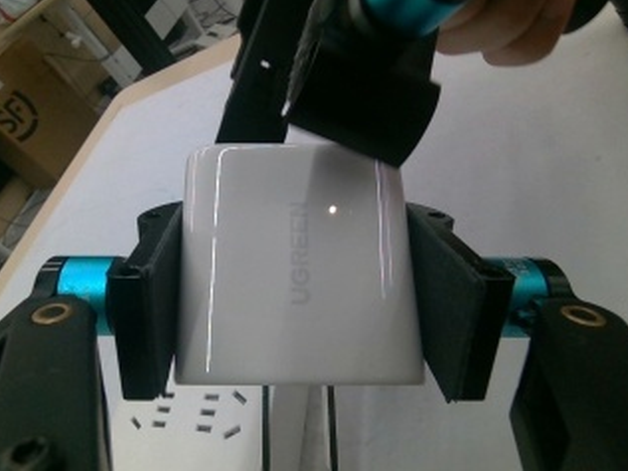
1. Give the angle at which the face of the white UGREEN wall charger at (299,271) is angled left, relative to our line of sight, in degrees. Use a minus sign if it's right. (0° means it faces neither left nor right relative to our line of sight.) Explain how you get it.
Normal (right, down, forward): x=0.08, y=-0.33, z=-0.94
Result: -3
